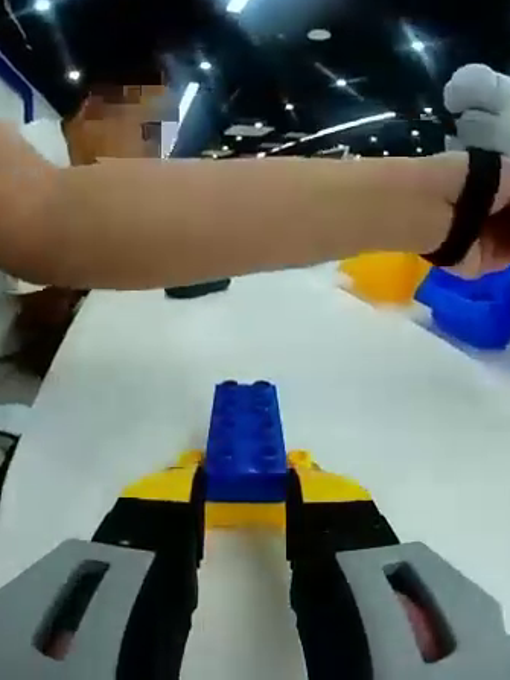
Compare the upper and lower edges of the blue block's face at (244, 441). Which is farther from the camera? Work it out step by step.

Normal (right, down, forward): [0.02, -0.91, -0.42]
Result: the upper edge

